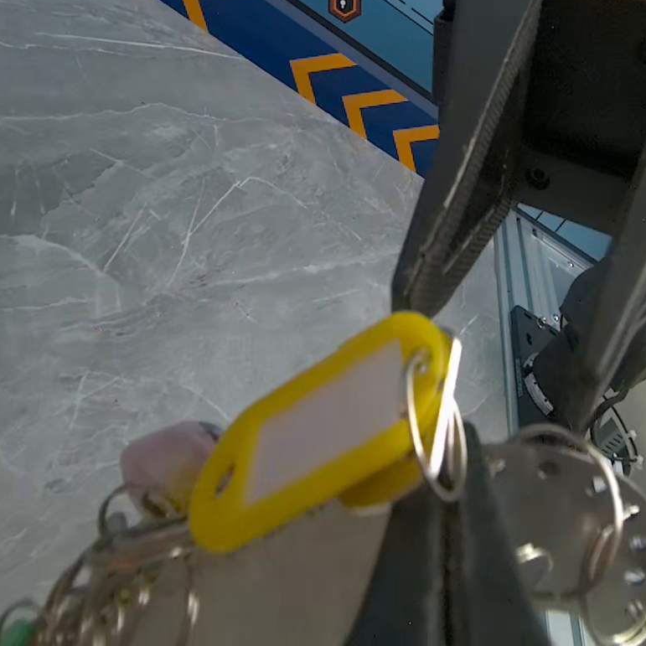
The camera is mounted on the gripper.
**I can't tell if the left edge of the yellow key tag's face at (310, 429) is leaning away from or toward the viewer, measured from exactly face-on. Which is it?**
Away.

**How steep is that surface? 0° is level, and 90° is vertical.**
65°.

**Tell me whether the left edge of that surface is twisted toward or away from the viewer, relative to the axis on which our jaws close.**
Away.

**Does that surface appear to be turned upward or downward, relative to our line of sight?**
Up.

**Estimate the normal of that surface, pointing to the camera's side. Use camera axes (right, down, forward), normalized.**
x=-0.60, y=-0.55, z=-0.57

